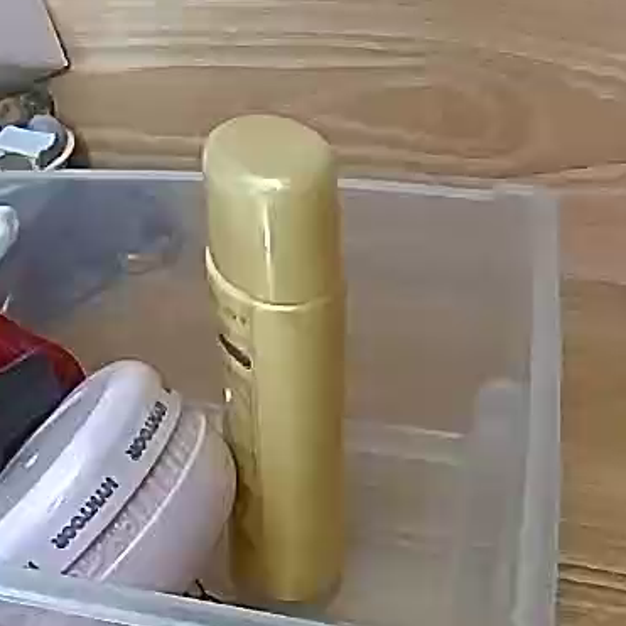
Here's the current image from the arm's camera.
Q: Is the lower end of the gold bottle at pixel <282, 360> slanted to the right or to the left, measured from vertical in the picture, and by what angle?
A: 3 deg right
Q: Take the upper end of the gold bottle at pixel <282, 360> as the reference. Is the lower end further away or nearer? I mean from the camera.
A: further away
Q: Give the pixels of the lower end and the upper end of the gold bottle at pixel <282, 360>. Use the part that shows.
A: <291, 608> and <264, 114>
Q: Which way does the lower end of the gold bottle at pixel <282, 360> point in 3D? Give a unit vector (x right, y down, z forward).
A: (0.03, 0.91, 0.42)
